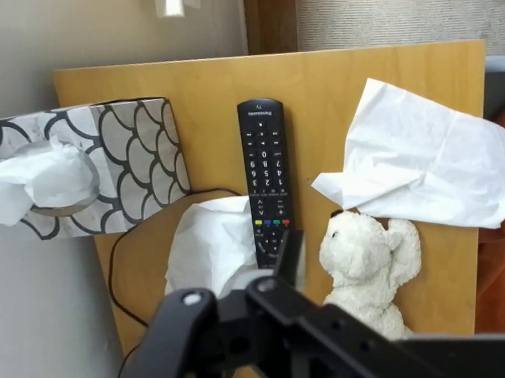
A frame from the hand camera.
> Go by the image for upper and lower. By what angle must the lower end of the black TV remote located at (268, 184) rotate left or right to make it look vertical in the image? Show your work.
Ends: lower (273, 268); upper (263, 98)
Result: Turn it left by 3 degrees
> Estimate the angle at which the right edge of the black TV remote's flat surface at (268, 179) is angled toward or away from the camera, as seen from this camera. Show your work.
Normal (right, down, forward): (-0.29, 0.29, -0.91)
Result: Toward the camera by 16 degrees
